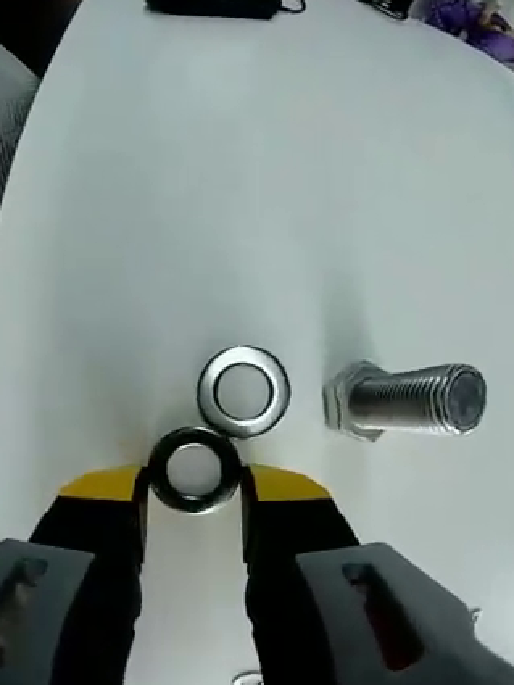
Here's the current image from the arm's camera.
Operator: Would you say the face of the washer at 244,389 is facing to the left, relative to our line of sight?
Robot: No.
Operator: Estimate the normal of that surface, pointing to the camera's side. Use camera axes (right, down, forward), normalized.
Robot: x=0.19, y=-0.15, z=-0.97
